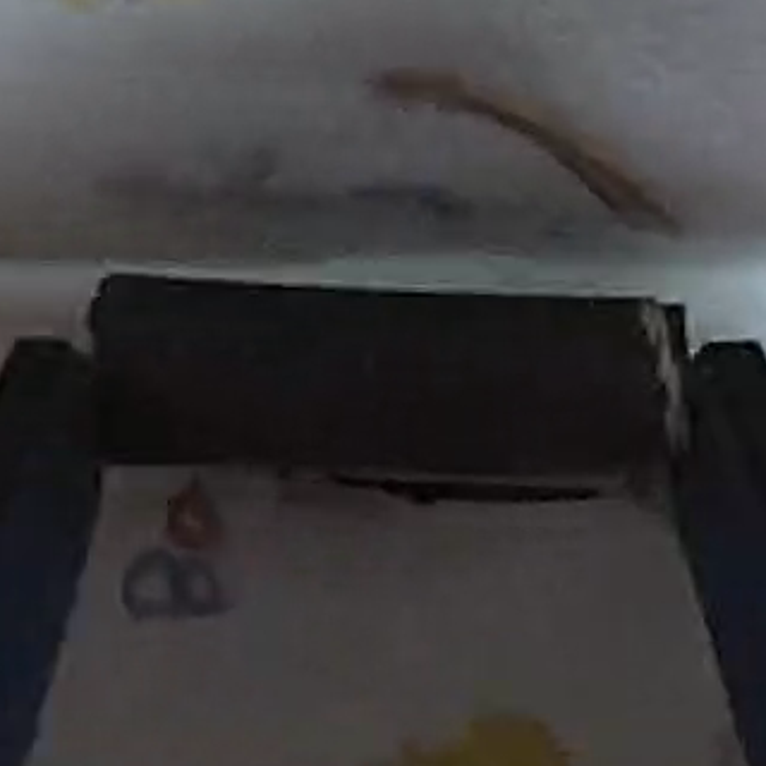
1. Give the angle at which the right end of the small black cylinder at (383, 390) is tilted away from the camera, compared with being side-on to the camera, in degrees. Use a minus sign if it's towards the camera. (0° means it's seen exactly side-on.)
-4
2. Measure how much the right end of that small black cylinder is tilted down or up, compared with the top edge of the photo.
Down by 2 deg
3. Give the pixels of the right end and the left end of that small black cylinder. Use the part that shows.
(681, 393) and (85, 377)
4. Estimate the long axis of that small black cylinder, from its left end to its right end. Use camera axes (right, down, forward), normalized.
(1.00, 0.03, -0.07)
